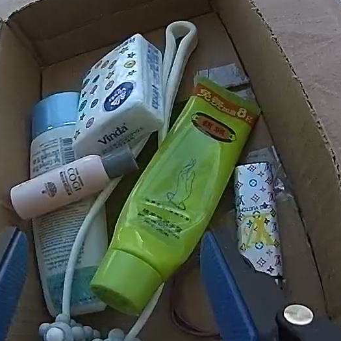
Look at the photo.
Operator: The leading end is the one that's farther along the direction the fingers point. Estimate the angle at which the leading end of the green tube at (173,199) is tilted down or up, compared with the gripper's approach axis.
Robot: up by 30°
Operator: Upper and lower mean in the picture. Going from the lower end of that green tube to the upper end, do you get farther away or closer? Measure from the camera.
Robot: farther away
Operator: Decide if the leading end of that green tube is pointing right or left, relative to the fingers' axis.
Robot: right
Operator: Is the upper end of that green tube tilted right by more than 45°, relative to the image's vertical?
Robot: no
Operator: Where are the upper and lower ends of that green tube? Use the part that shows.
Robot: (229,88) and (112,307)
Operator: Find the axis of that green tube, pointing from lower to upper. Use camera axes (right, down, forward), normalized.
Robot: (0.38, -0.68, 0.62)
